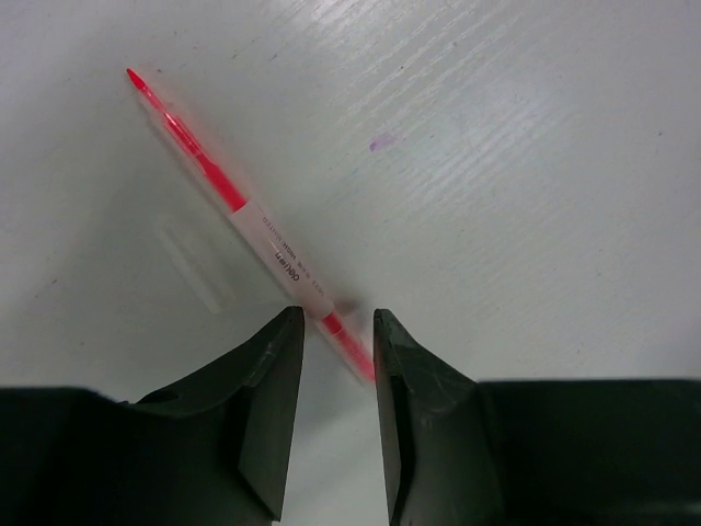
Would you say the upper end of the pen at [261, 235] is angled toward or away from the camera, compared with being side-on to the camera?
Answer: Toward the camera
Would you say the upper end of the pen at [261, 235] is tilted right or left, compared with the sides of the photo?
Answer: Left
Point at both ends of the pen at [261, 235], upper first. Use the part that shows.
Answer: [130, 67] and [375, 379]
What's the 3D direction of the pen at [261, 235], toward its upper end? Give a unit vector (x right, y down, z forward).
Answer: [-0.50, -0.73, -0.47]
